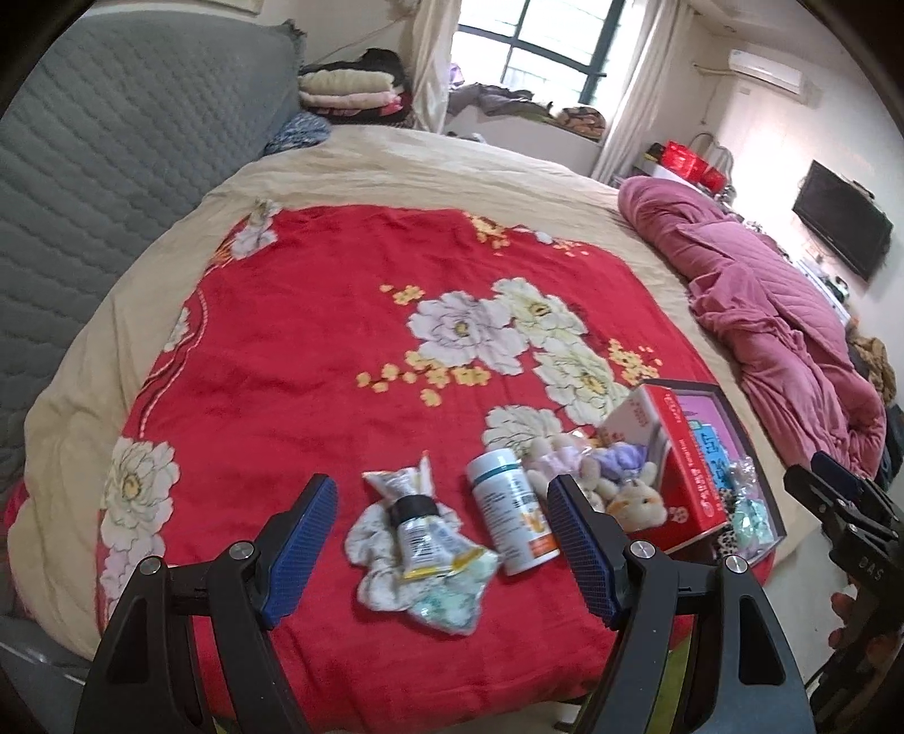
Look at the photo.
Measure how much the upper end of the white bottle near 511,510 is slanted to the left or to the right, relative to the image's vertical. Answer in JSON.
{"direction": "left", "degrees": 22}
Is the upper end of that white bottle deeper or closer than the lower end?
Deeper.
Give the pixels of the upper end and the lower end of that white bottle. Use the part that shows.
487,452 and 535,567
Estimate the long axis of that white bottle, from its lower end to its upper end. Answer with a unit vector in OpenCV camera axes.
(-0.32, -0.76, 0.56)
